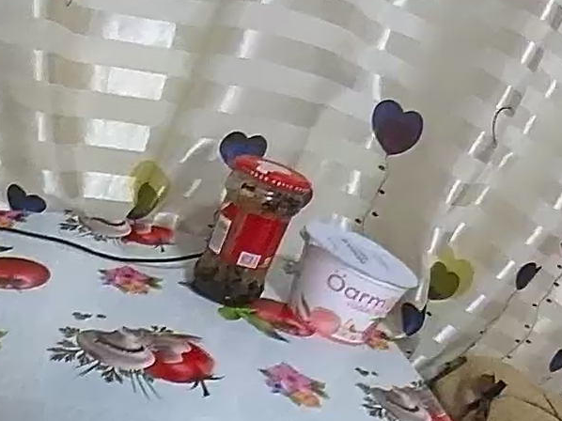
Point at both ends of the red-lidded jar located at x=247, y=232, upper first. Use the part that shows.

x=278, y=162 and x=217, y=303

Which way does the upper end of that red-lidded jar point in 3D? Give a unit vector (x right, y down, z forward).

(0.39, -0.89, -0.24)

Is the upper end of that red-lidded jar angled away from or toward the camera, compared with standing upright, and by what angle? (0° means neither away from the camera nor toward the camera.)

0 degrees

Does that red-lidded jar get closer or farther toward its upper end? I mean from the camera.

Closer

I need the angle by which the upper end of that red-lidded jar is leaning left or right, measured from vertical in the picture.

23 degrees right

